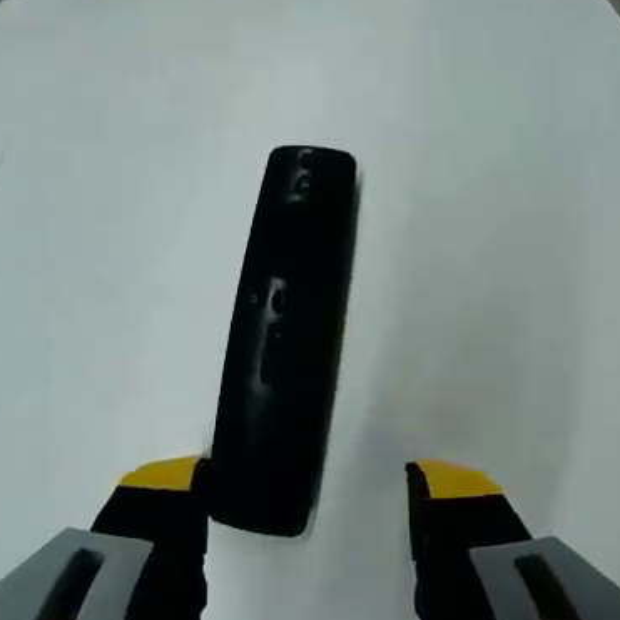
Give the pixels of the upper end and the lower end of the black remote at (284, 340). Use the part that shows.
(310, 146) and (263, 533)
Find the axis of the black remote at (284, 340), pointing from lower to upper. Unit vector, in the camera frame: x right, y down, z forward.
(0.11, -0.98, 0.19)
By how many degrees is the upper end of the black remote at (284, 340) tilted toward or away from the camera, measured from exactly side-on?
away by 8 degrees
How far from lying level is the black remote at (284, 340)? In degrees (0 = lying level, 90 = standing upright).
1 degree
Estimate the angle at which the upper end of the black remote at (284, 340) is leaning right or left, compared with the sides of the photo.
right by 7 degrees
